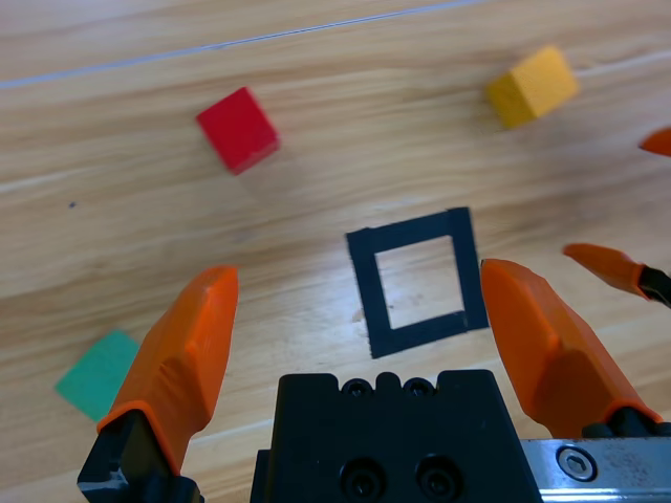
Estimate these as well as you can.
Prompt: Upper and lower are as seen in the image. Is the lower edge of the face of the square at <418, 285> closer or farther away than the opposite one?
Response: Farther away.

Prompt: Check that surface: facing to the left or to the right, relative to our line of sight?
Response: Right.

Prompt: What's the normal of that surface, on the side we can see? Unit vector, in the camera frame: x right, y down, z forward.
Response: [0.12, 0.08, -0.99]

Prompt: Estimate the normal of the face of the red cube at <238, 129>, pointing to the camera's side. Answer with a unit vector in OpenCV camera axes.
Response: [0.10, 0.08, -0.99]

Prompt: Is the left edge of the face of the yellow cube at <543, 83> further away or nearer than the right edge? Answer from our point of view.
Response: Nearer.

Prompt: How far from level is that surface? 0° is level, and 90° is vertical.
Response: 0°.

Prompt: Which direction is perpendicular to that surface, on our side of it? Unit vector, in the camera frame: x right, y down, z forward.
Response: [0.12, 0.07, -0.99]

